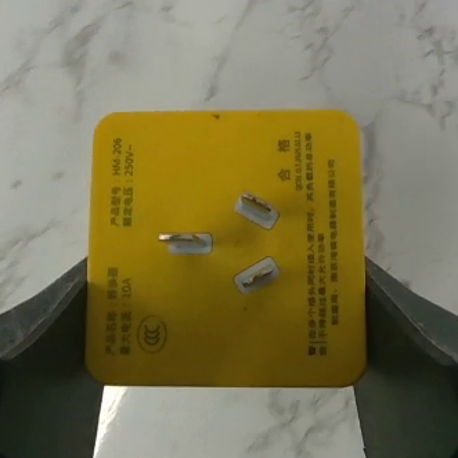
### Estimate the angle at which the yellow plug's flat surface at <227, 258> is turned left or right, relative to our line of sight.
4° left

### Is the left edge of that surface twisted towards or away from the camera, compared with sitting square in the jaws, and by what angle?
3° away

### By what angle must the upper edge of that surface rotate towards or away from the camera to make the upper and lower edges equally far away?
Turn it 2° towards the camera

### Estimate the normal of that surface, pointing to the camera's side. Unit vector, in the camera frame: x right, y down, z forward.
(-0.06, -0.09, -0.99)

